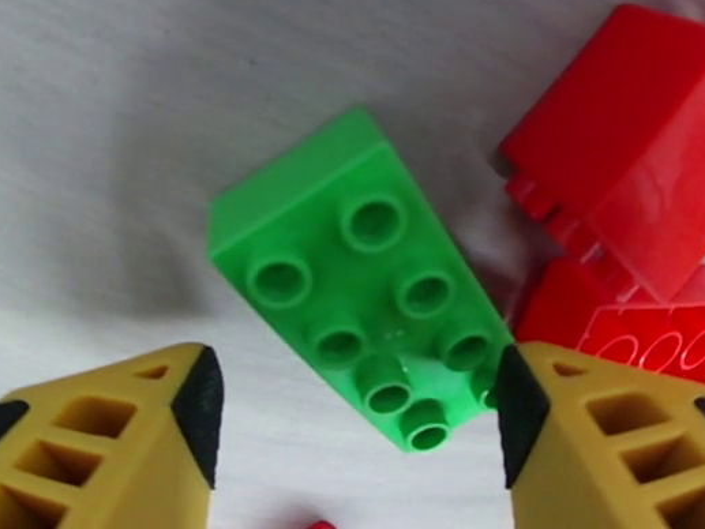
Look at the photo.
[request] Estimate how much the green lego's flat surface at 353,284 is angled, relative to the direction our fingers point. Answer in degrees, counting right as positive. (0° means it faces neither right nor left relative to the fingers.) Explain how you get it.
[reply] Normal (right, down, forward): [0.18, 0.51, -0.84]
Fingers: [-0.02, -0.69, 0.73]
Result: 9
